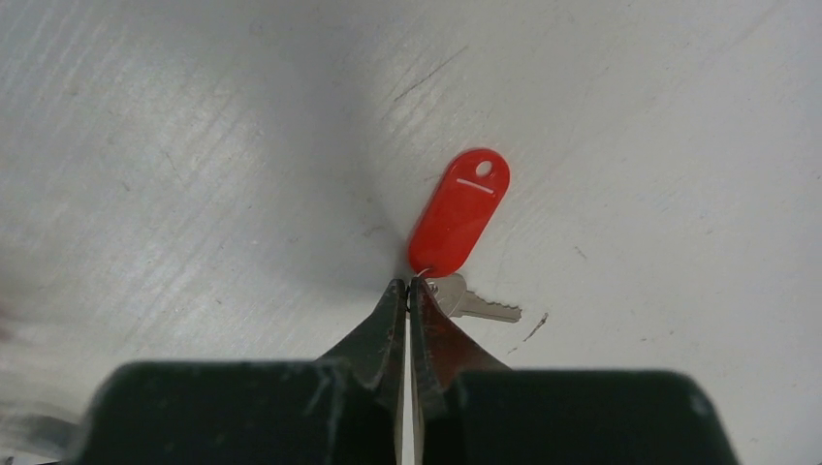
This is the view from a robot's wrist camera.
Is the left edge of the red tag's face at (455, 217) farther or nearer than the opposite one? nearer
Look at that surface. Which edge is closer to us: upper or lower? upper
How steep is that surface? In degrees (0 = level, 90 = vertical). 1 degree
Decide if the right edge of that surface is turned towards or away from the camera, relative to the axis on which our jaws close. away
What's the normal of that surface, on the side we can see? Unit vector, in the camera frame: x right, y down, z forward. (0.22, 0.56, -0.80)
